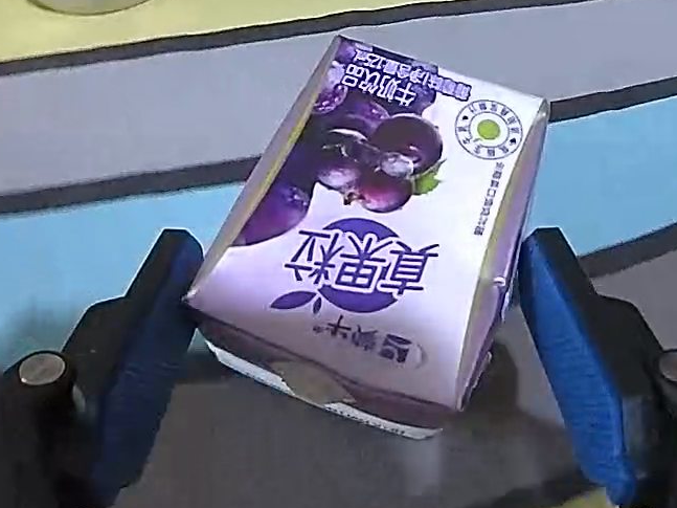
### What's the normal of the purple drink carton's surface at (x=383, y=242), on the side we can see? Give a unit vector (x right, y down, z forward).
[0.06, -0.41, -0.91]

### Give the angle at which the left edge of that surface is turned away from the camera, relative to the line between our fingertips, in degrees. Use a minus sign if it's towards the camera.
-5

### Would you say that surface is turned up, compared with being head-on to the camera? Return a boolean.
True

